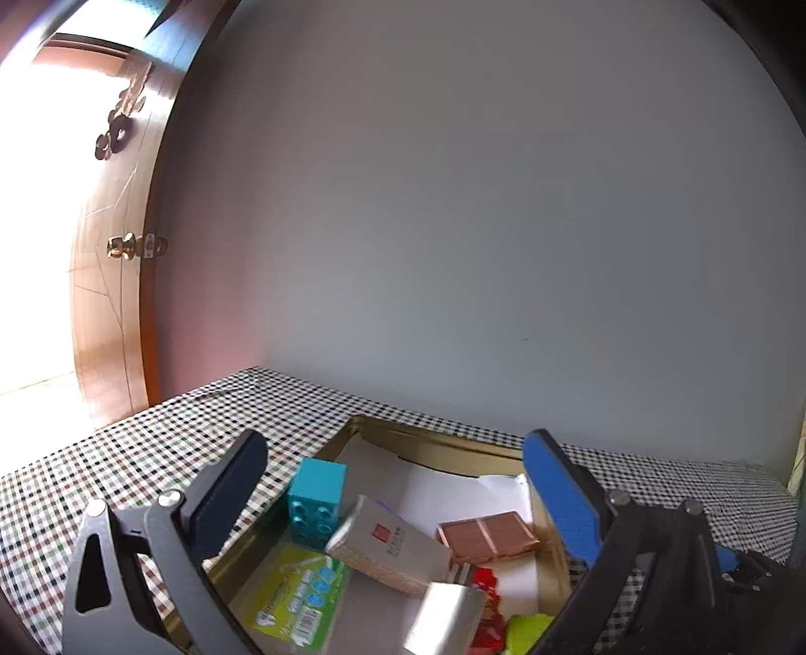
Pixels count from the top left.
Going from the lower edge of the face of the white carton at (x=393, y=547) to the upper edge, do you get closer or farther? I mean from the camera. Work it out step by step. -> Normal (right, down, forward): (0.59, -0.77, -0.26)
Result: farther
